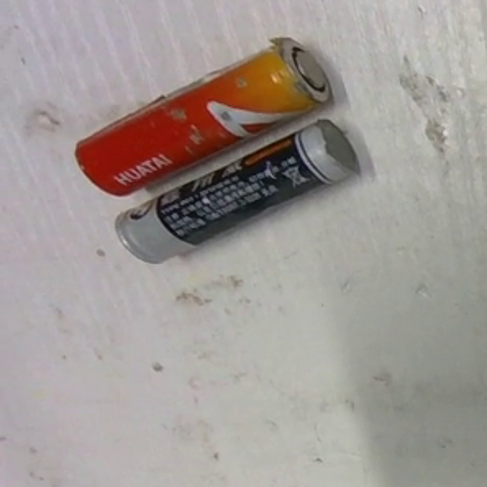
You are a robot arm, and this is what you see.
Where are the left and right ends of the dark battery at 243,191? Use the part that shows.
125,246 and 350,141
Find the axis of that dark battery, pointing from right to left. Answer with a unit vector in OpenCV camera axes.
(-0.73, 0.41, 0.54)
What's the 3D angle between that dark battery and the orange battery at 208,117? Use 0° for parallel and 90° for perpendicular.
0 degrees.
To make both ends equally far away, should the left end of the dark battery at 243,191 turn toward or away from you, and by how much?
Turn it 32 degrees toward me.
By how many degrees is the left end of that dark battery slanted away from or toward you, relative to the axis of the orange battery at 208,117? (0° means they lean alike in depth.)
0 degrees.
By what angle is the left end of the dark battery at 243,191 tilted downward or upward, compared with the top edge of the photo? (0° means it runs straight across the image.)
25 degrees downward.
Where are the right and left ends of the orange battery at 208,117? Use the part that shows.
318,63 and 86,175
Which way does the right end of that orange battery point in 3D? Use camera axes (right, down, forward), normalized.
(0.73, -0.41, -0.54)
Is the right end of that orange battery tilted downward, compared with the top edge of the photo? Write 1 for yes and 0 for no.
0
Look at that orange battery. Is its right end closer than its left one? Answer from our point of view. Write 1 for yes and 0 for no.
1
